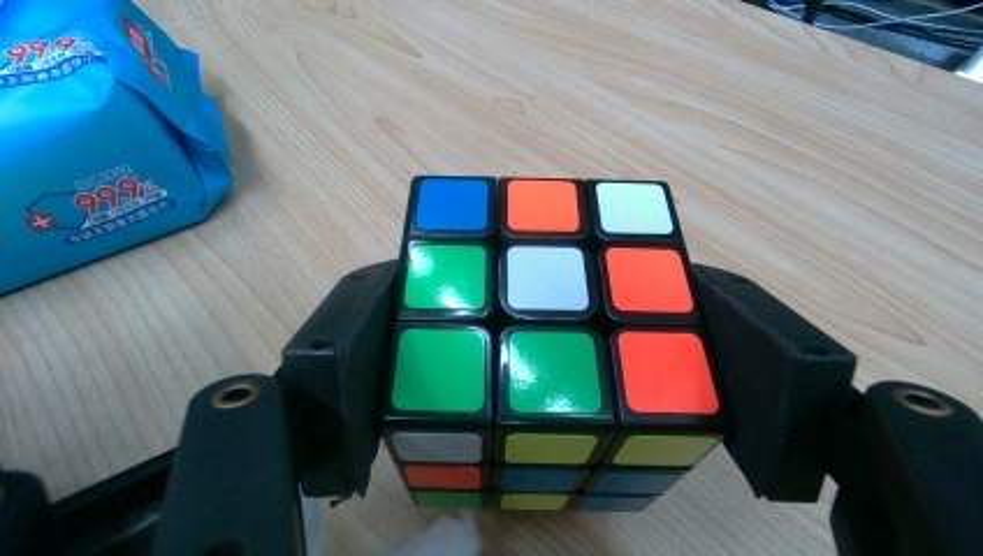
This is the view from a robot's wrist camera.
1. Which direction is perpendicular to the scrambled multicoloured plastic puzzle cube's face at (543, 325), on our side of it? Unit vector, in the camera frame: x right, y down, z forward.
x=0.00, y=-0.58, z=-0.82
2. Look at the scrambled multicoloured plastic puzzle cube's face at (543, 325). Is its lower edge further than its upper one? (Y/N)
N
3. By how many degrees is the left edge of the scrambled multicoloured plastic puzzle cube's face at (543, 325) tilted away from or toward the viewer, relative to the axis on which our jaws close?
0°
